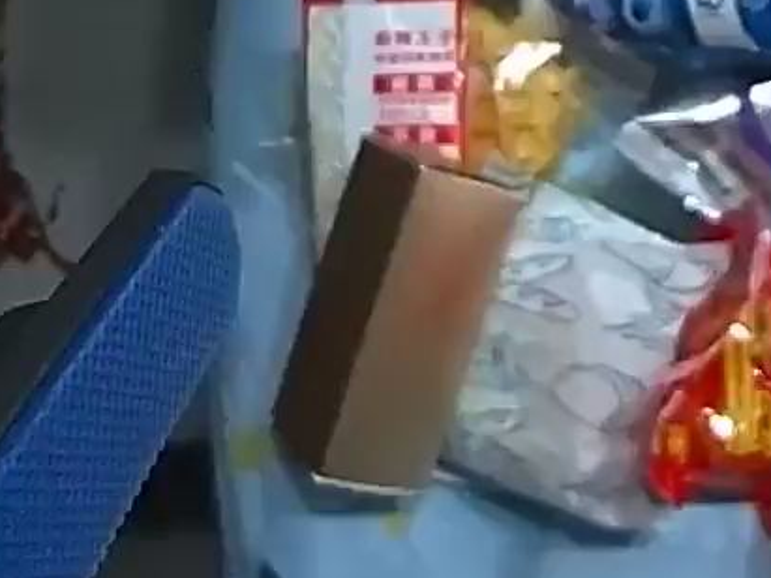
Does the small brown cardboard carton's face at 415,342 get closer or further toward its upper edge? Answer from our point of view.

closer

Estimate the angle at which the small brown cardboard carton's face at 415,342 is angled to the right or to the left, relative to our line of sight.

to the right by 24°

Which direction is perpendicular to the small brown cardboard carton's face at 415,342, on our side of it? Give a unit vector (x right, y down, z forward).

[0.35, 0.31, -0.88]

